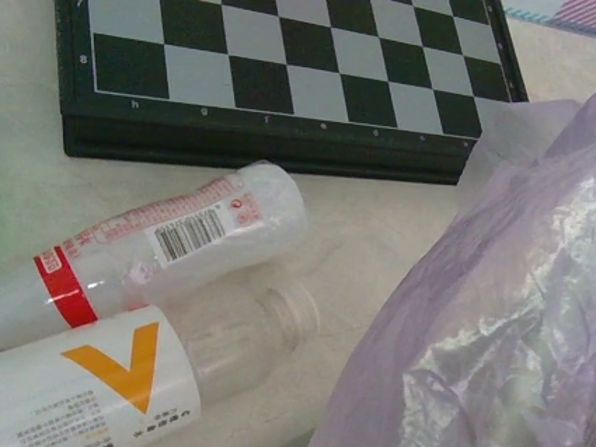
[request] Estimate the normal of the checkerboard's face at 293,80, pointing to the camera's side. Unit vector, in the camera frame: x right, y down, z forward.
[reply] [0.32, -0.44, -0.84]
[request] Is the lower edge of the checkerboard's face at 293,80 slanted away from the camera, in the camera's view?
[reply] no
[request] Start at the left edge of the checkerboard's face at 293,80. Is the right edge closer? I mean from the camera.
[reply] no
